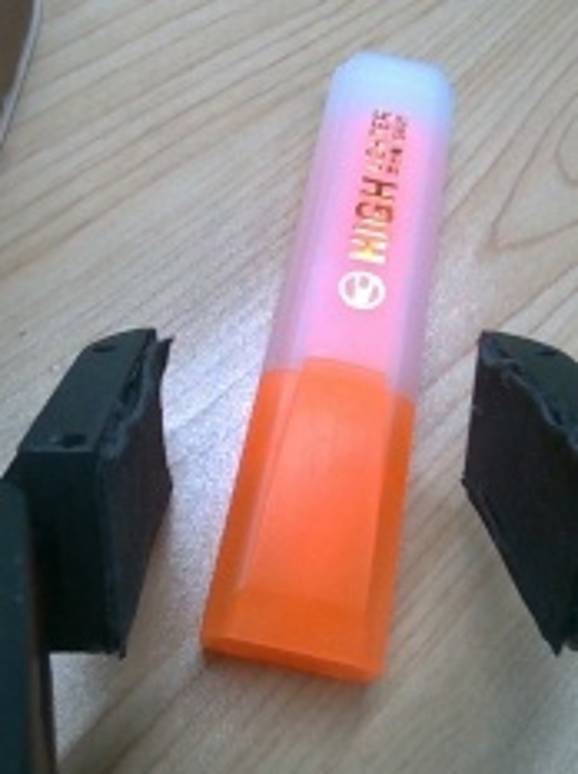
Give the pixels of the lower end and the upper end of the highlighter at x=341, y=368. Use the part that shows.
x=283, y=665 and x=401, y=58
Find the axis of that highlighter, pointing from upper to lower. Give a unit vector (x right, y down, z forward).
x=-0.20, y=0.83, z=-0.52
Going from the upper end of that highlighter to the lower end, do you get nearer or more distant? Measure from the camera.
nearer
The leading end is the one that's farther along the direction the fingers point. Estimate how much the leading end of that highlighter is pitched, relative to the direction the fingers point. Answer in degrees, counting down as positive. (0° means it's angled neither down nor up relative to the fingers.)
-42
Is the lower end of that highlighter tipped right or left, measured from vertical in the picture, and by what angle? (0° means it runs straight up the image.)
left by 11°
